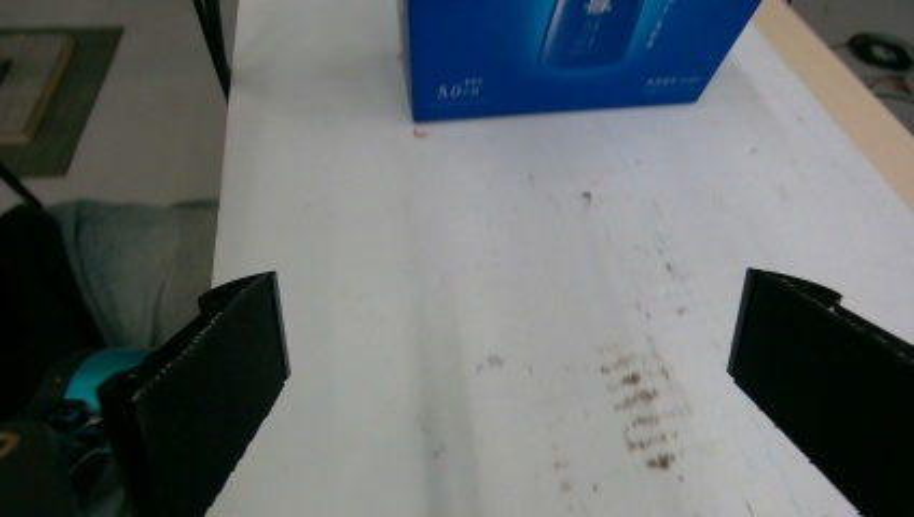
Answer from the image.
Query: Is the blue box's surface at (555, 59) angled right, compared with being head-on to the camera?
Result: yes
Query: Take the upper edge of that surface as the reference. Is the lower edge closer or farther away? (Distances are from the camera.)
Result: farther away
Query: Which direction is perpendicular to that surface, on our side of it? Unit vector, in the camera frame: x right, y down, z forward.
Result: (0.17, 0.85, -0.50)
